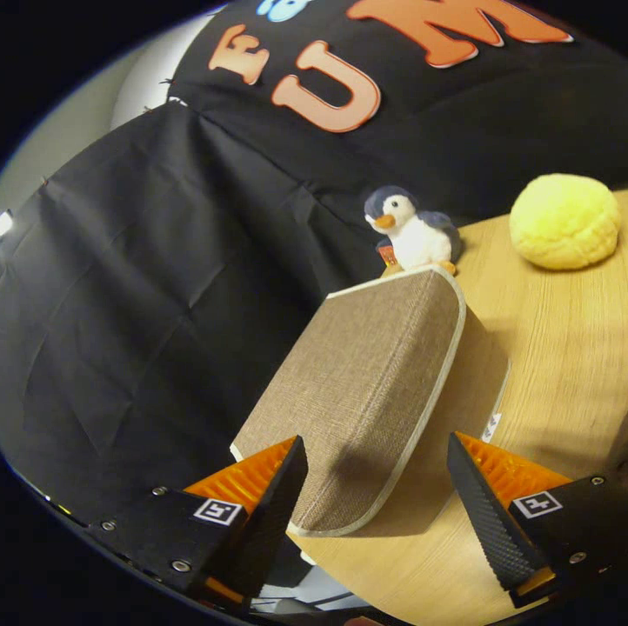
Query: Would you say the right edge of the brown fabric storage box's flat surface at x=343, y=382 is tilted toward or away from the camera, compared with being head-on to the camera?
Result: toward
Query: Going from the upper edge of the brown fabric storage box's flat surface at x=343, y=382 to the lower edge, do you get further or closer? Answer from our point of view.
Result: closer
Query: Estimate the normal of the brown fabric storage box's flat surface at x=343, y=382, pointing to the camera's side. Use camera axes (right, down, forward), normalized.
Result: (-0.74, -0.58, -0.33)
